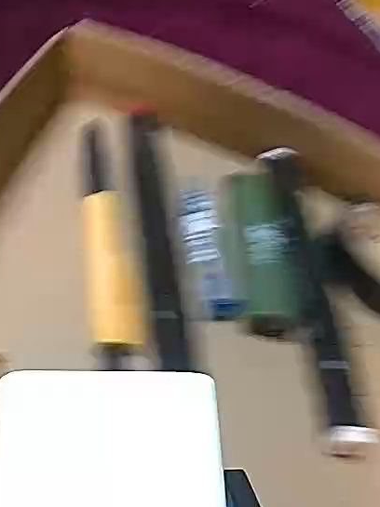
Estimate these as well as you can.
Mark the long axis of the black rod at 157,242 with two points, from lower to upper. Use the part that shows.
173,374 and 139,111
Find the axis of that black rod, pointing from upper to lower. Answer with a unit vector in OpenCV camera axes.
x=0.13, y=0.77, z=-0.62
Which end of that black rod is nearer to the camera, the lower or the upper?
the lower end
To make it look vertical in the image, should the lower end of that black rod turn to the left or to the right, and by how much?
turn it 7 degrees to the left
